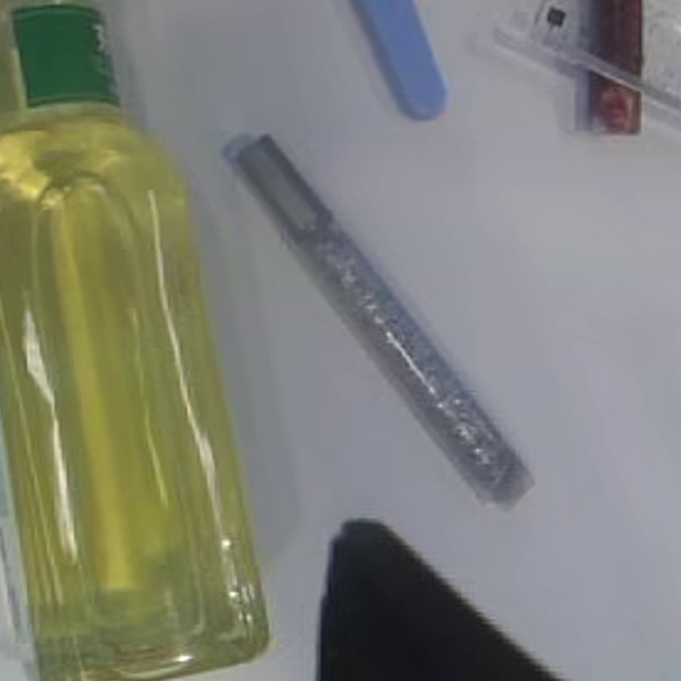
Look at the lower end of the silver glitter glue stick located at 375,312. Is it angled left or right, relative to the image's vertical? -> Right
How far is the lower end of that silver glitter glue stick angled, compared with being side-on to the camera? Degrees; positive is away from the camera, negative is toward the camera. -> 5
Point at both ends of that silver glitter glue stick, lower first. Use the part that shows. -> 516,501 and 243,134
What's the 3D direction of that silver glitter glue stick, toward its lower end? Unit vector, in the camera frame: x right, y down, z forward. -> (0.58, 0.81, 0.09)
